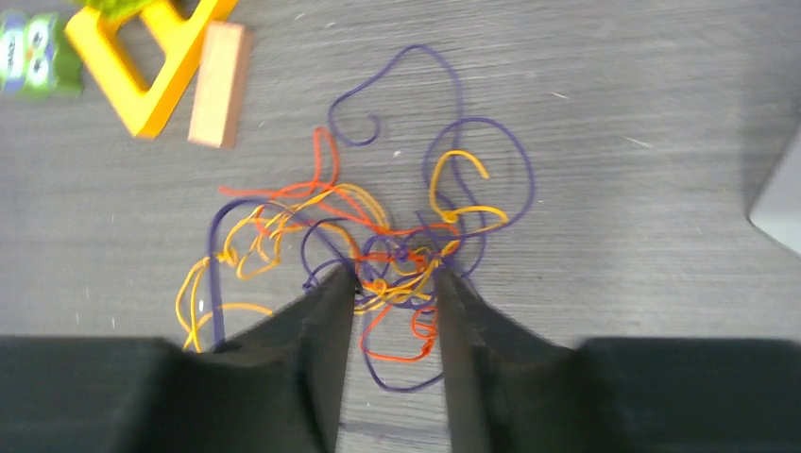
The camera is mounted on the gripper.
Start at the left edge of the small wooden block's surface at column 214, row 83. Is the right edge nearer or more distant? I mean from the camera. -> nearer
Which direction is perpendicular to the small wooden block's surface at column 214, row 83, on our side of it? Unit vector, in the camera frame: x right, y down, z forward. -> x=-0.24, y=0.05, z=-0.97
